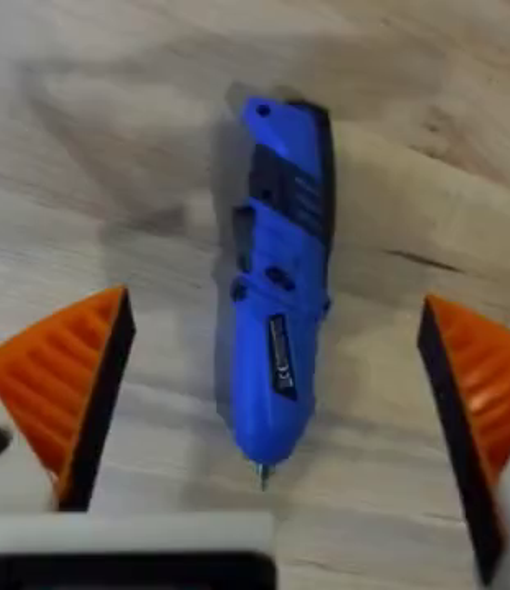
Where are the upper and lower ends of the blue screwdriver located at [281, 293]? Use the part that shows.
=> [300, 100] and [262, 487]
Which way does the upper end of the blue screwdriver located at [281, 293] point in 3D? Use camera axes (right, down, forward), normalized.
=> x=0.09, y=-0.97, z=-0.22
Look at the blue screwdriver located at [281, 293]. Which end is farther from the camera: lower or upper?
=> The lower end.
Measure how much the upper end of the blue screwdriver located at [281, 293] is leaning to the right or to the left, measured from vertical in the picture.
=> 6 degrees to the right.
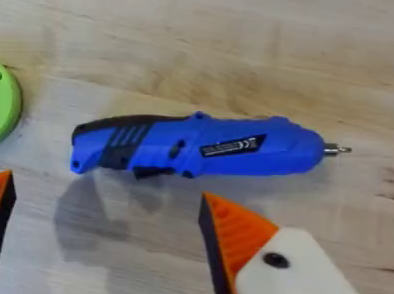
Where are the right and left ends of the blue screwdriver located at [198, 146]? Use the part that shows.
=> [351, 152] and [71, 142]
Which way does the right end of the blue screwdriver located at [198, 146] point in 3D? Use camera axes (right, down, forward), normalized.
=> x=0.99, y=0.04, z=0.12
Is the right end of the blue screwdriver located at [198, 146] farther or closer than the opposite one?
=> Farther.
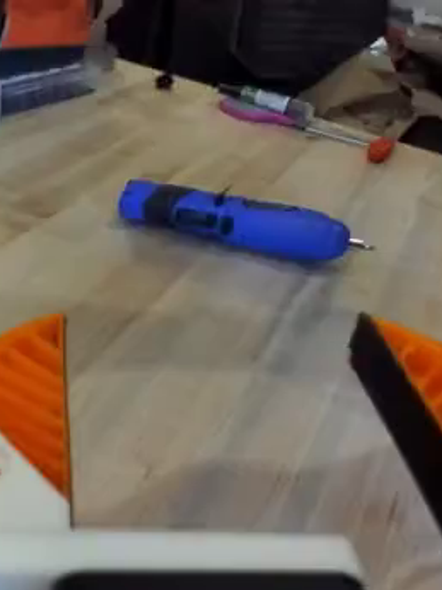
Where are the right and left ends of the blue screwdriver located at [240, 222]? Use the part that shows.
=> [372, 250] and [120, 197]
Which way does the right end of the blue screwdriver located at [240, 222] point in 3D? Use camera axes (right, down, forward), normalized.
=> x=0.97, y=0.24, z=0.01
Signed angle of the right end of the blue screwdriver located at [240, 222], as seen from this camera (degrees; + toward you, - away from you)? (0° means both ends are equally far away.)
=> -1
